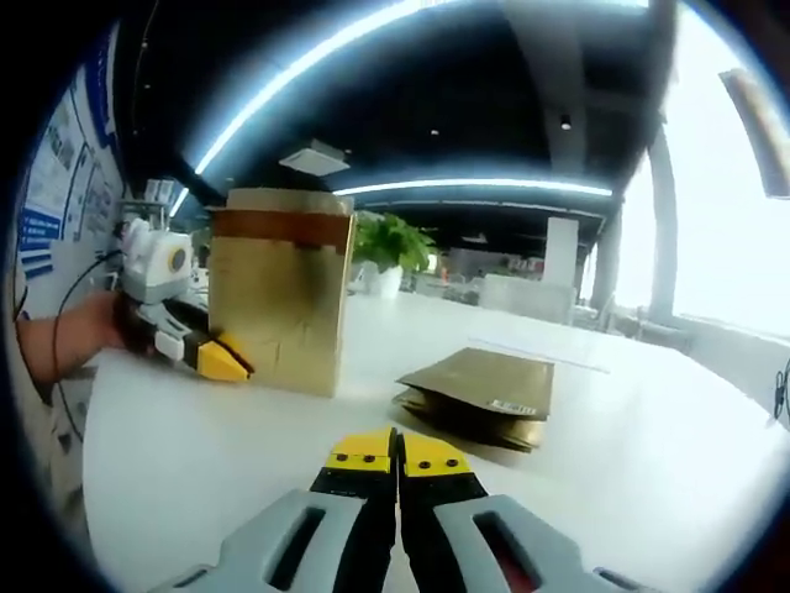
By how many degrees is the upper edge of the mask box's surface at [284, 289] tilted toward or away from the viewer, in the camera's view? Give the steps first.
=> Normal (right, down, forward): (0.07, 0.15, -0.99)
Result: 8 degrees toward.
